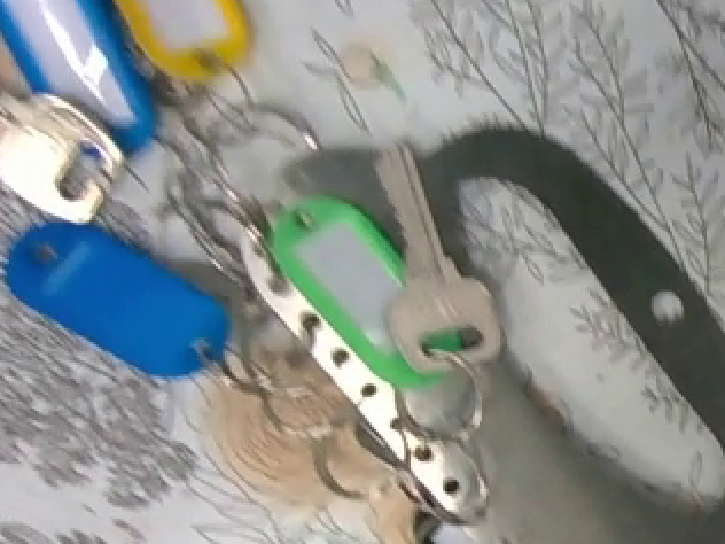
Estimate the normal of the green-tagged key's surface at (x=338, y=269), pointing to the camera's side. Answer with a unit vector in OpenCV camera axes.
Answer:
(-0.01, 0.04, -1.00)
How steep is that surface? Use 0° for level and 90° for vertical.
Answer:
13°
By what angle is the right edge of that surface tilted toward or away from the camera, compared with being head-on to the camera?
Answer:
2° toward
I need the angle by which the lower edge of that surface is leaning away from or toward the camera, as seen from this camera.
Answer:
2° away
